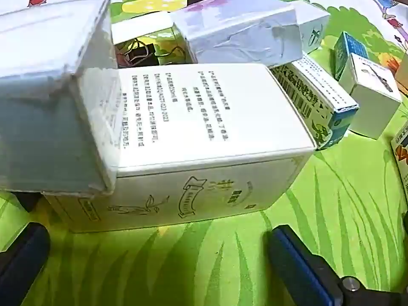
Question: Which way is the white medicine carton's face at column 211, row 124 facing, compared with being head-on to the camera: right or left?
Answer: Right

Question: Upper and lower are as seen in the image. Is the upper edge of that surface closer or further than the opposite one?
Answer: Further

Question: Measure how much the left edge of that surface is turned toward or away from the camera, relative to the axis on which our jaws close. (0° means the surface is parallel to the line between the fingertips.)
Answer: 0°

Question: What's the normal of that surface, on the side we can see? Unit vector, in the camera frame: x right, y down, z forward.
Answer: (0.15, -0.58, -0.80)

